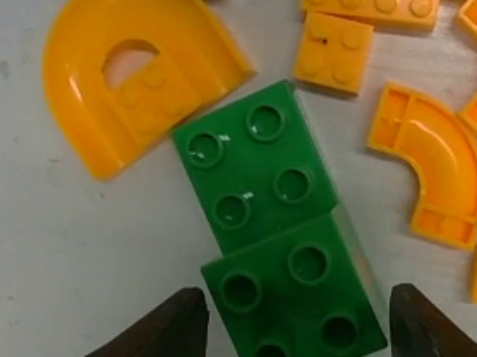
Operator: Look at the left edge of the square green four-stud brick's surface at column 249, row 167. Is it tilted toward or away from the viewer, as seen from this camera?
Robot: away
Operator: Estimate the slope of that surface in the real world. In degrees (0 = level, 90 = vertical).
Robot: 5 deg
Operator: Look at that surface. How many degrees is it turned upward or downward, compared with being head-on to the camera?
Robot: up by 1 deg
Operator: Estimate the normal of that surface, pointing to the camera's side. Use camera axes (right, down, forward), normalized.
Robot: x=-0.22, y=0.00, z=-0.98
